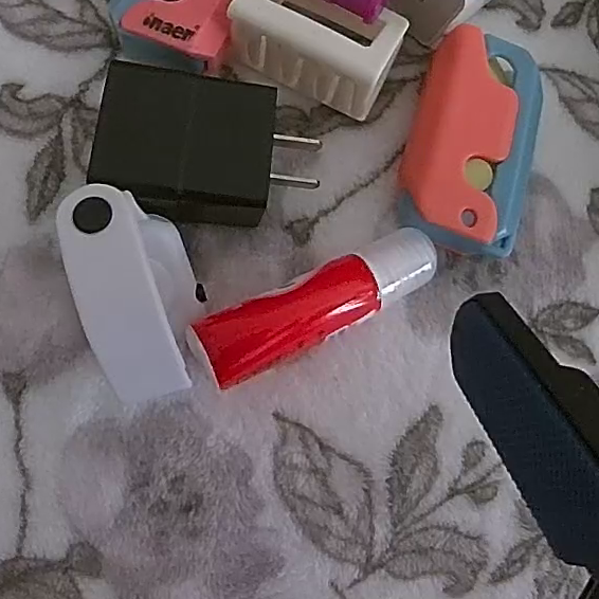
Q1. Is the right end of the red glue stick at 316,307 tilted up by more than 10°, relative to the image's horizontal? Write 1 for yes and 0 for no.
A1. 1

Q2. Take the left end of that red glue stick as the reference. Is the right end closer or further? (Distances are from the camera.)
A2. Further.

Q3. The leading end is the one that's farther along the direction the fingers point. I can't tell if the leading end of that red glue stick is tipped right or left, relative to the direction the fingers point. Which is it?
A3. Right.

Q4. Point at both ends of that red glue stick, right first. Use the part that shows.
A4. 433,245 and 197,364

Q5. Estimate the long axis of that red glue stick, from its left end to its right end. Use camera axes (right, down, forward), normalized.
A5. (0.86, -0.42, 0.29)

